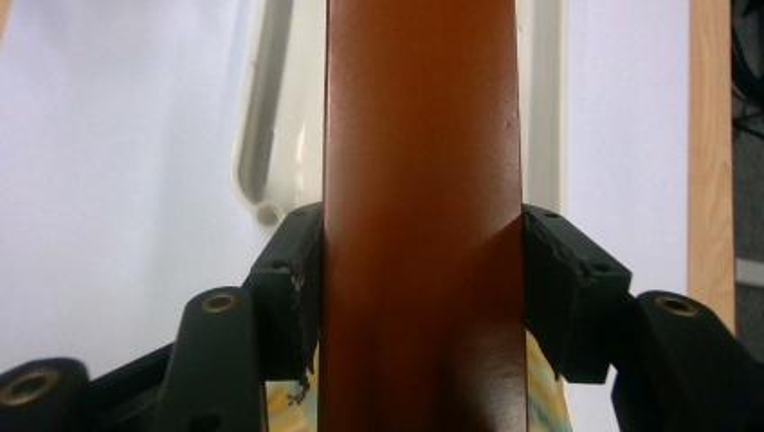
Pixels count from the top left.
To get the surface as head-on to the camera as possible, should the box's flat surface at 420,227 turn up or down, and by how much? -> Turn it 3 degrees down
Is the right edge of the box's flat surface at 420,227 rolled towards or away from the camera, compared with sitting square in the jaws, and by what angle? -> 2 degrees away from the camera
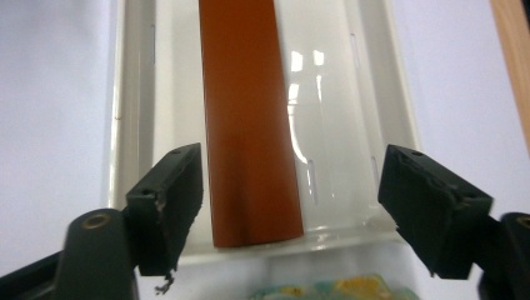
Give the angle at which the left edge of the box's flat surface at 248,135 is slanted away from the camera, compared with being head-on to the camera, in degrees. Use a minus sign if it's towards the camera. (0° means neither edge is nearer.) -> -5
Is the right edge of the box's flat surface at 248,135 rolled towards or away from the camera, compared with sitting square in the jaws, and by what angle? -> 8 degrees away from the camera
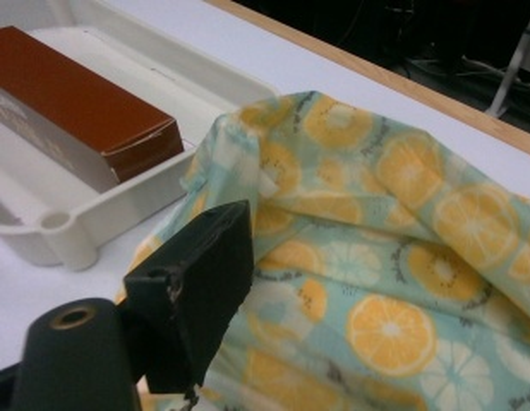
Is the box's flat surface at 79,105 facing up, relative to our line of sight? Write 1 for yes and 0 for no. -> 1
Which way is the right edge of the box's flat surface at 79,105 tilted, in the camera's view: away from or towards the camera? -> Towards the camera
